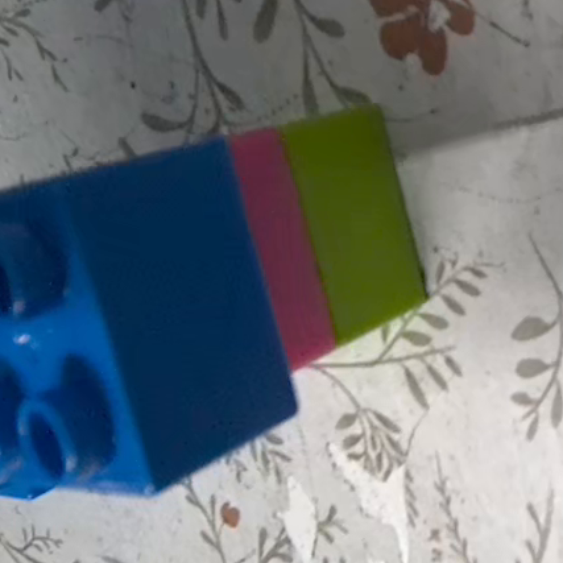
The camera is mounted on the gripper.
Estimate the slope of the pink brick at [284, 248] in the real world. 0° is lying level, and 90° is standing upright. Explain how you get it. Ends: lower [315, 364]; upper [252, 131]
Axis, upper to lower (right, down, forward): [0.27, 0.95, 0.17]
Up: [-0.76, 0.30, -0.58]
Result: 1 deg
